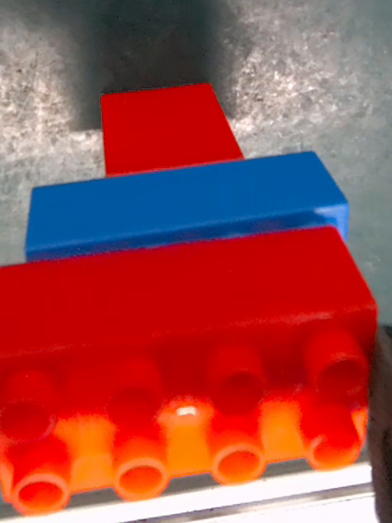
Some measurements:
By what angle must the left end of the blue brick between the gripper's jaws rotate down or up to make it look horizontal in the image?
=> Turn it up by 8 degrees.
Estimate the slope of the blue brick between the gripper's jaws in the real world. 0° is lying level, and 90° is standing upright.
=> 3 degrees.
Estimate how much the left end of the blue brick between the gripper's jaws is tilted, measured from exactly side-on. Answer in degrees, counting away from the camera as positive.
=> -9
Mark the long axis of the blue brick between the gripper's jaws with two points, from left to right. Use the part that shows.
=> (24, 228) and (343, 182)
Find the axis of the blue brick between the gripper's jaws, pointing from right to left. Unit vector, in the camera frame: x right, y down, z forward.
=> (-0.98, 0.15, -0.15)
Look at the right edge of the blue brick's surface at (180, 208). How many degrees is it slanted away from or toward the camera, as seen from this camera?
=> Toward the camera by 1 degree.
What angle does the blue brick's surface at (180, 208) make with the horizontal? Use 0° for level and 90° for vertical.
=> 83 degrees.
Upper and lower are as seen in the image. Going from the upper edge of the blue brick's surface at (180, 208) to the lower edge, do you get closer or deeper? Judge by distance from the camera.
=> Closer.
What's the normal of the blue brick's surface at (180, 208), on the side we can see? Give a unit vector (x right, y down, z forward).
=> (0.01, -0.67, -0.74)
